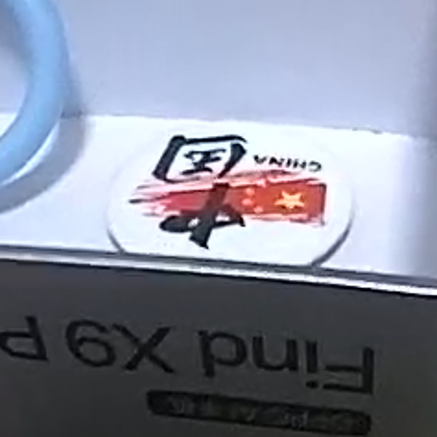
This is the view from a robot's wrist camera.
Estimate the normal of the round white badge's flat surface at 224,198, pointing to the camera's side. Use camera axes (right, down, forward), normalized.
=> x=-0.06, y=-0.76, z=-0.64
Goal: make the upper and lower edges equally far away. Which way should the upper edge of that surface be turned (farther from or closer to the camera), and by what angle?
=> Turn it closer to the camera by 51°.
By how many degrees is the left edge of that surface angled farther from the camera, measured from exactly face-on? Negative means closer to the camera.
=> 5
